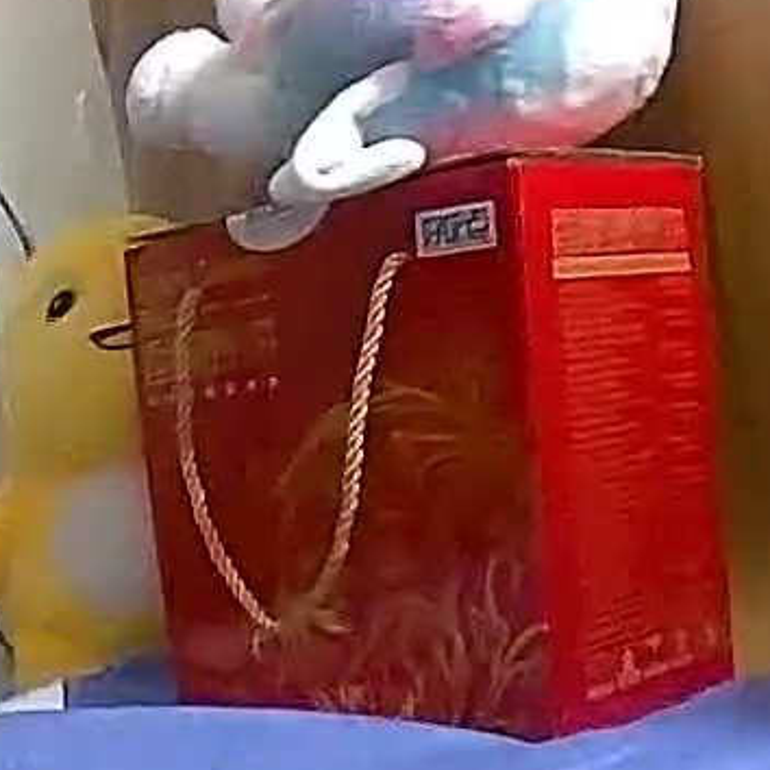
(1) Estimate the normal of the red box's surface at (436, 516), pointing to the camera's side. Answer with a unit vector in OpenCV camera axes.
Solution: x=-0.69, y=0.09, z=-0.72
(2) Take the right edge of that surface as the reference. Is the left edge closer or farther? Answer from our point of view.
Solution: Farther.
